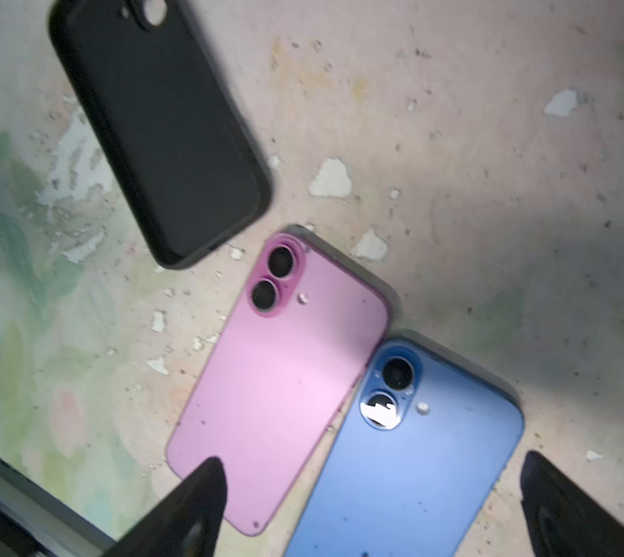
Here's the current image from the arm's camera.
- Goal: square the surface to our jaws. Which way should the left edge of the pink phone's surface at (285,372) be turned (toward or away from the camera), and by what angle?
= turn it 13° toward the camera
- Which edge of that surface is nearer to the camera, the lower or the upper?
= the upper edge
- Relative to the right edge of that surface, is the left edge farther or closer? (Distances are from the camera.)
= farther
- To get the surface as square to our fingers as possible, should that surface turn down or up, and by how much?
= turn it 18° down
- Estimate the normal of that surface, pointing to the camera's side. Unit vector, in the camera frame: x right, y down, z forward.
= [-0.39, 0.11, -0.92]
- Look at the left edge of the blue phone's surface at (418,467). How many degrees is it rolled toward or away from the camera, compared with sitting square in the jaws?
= 14° away from the camera
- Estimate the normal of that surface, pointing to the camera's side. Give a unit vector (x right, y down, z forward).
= [-0.40, 0.07, -0.91]
